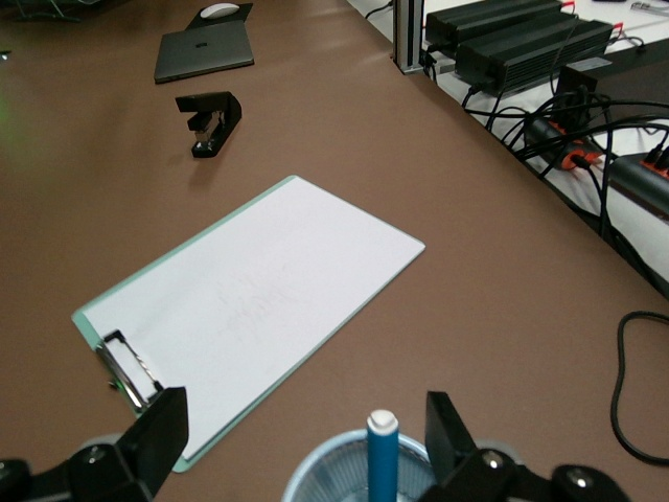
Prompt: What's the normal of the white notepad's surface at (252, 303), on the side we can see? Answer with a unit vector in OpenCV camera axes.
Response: x=-0.10, y=-0.70, z=-0.70

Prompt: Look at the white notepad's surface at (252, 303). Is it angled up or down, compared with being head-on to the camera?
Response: up

